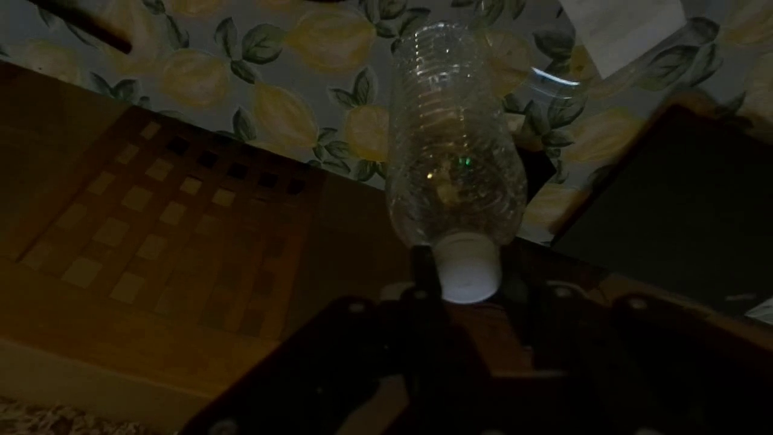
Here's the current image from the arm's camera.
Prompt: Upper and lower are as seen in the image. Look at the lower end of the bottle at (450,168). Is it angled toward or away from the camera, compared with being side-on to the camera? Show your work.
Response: Ends: lower (472,302); upper (428,25)
Axis, upper to lower (right, down, forward): x=0.03, y=0.80, z=-0.60
Result: Toward.

